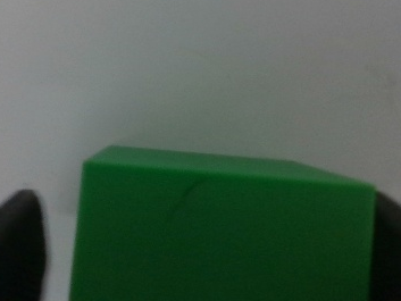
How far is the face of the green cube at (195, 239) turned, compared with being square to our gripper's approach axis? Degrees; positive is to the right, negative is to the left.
3
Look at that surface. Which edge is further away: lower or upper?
Lower.
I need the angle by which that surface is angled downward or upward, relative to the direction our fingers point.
22 deg up.
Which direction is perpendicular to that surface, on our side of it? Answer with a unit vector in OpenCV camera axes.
x=0.11, y=0.08, z=-0.99
